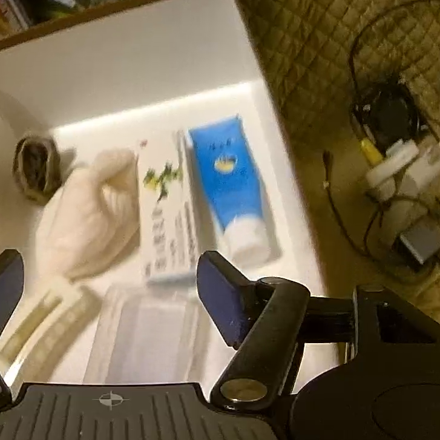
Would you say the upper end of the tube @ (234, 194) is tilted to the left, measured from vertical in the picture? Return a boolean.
true
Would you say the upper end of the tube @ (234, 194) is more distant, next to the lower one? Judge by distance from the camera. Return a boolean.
true
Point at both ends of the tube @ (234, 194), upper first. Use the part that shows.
(213, 122) and (253, 266)
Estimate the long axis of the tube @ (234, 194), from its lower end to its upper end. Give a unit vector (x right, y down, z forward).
x=-0.16, y=-0.70, z=0.70
